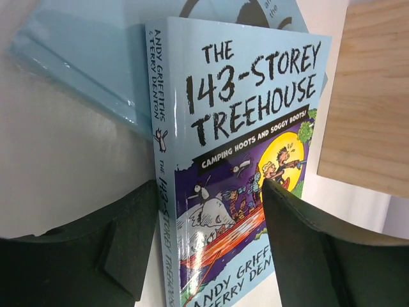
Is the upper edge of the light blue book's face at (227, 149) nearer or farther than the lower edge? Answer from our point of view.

Nearer.

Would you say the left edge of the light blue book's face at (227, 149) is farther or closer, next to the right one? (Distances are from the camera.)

Closer.

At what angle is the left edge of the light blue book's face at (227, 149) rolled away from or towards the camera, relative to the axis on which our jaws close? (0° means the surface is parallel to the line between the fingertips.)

40° towards the camera.

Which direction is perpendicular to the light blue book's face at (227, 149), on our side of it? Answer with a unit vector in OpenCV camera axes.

[0.62, 0.28, -0.73]

